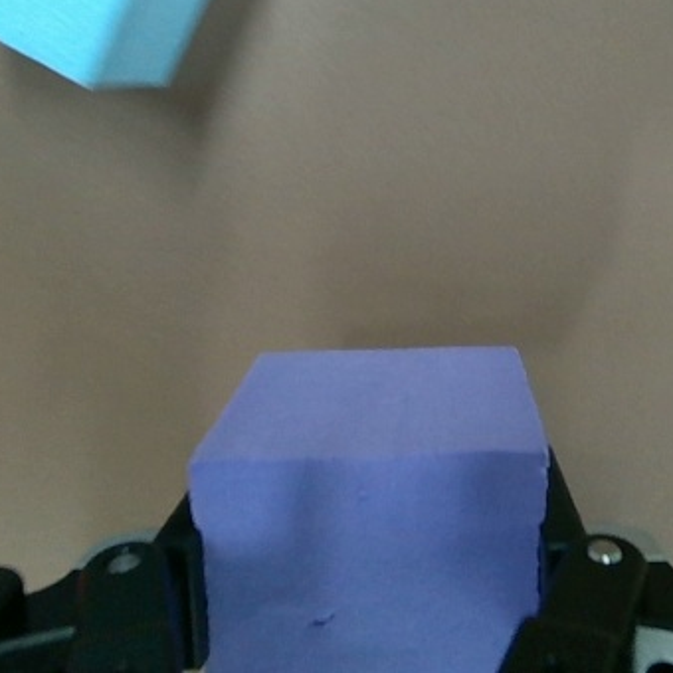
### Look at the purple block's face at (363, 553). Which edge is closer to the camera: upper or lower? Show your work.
Normal (right, down, forward): [-0.08, 0.26, -0.96]
Result: The upper edge.

